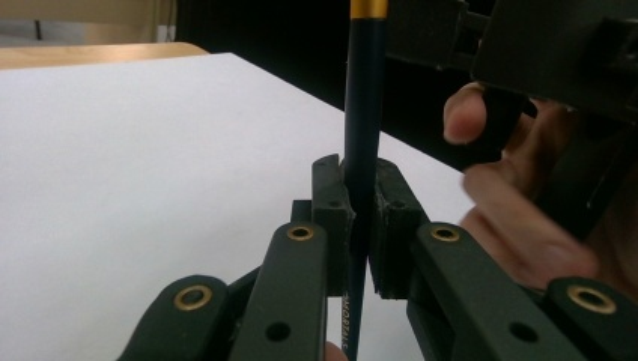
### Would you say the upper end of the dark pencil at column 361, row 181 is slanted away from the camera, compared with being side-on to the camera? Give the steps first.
Ends: upper column 370, row 0; lower column 351, row 360
Axis, lower to upper (right, down, forward): x=0.01, y=-0.96, z=-0.27
Result: No

